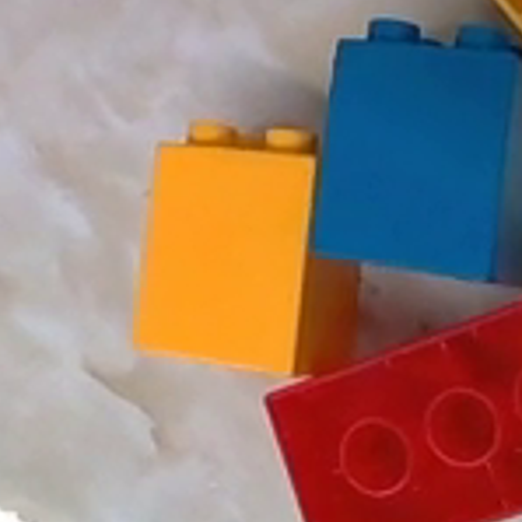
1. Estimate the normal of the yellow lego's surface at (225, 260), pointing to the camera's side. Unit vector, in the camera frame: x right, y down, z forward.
x=-0.38, y=-0.05, z=-0.92
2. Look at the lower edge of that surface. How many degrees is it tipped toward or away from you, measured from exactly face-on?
3 degrees toward
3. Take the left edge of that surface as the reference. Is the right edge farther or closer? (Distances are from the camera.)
Closer
